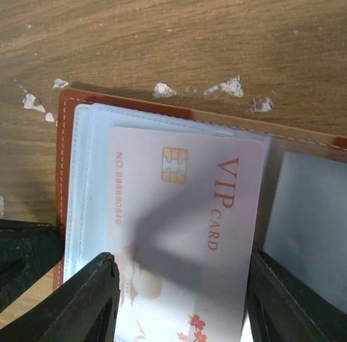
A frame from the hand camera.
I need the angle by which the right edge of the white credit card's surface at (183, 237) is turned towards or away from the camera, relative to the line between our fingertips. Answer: 21 degrees towards the camera
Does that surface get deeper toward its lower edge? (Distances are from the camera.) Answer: yes
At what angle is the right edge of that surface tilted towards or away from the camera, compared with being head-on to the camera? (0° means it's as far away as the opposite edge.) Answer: 23 degrees towards the camera
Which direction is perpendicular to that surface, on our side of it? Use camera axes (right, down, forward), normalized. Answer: [-0.39, 0.14, -0.91]
